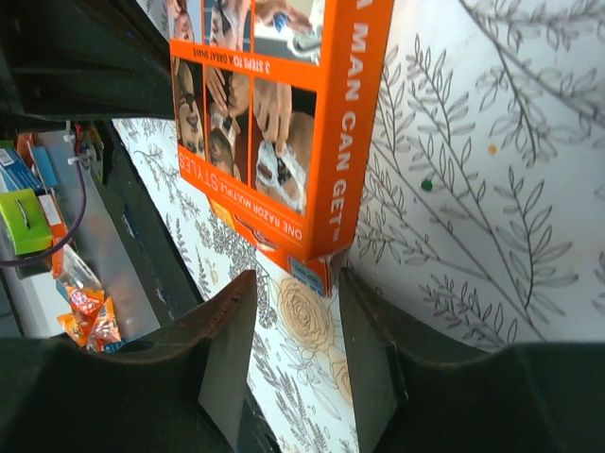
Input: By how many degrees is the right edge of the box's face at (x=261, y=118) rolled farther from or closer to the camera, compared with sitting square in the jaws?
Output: 47 degrees closer
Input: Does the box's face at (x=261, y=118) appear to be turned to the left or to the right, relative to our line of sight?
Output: left
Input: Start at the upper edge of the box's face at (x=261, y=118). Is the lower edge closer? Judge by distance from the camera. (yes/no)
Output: no
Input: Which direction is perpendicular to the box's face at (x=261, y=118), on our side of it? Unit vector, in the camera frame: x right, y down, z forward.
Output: (-0.74, 0.27, -0.62)
